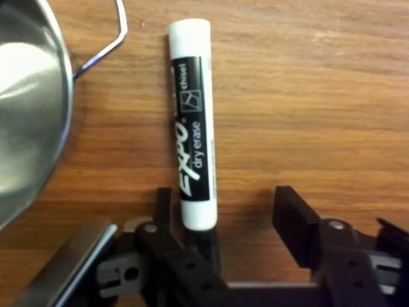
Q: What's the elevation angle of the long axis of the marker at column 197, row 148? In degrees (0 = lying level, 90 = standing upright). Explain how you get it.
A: Ends: upper column 191, row 19; lower column 202, row 273
Axis, lower to upper (right, down, forward): x=-0.04, y=-0.99, z=-0.10
Up: x=0.20, y=0.10, z=-0.97
Result: 0°
